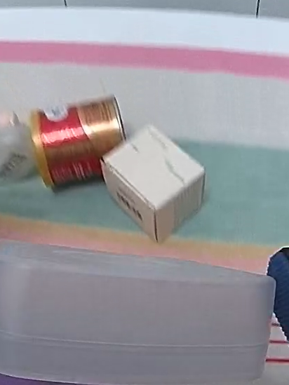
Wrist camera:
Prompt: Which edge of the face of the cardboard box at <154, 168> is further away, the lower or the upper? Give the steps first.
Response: Normal (right, down, forward): (-0.07, -0.47, -0.88)
Result: Upper

